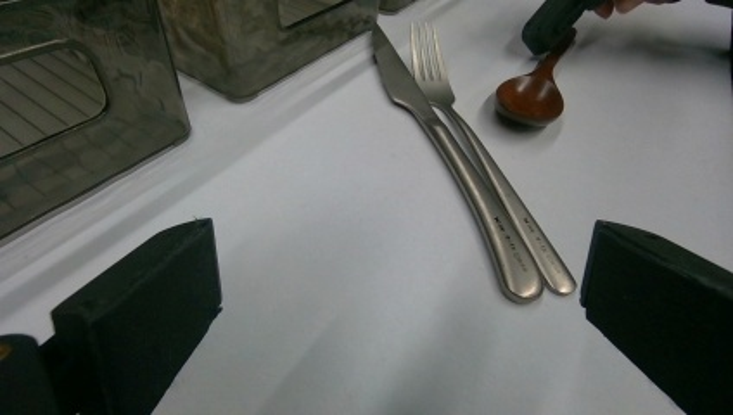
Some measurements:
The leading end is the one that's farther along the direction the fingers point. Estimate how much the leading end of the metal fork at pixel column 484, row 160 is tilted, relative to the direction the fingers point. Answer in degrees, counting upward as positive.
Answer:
33
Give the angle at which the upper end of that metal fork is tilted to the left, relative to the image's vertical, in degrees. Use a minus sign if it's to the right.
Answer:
33
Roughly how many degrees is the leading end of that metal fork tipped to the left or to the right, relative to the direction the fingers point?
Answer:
to the left by 17 deg
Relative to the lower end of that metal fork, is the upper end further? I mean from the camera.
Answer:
yes
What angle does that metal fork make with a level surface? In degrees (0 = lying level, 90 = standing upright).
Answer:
0 deg
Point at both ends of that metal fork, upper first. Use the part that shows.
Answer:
column 401, row 33 and column 569, row 293
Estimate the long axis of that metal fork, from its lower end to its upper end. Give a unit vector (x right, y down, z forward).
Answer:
(-0.24, -0.75, 0.61)
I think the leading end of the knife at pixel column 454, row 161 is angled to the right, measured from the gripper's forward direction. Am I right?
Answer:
no
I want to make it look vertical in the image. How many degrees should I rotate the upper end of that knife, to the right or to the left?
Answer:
turn it to the right by 33 deg
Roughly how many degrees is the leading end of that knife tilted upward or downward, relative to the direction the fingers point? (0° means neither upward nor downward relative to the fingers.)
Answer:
upward by 34 deg
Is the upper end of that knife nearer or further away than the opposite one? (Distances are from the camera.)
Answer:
further away
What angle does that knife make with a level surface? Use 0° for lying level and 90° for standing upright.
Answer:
0 deg
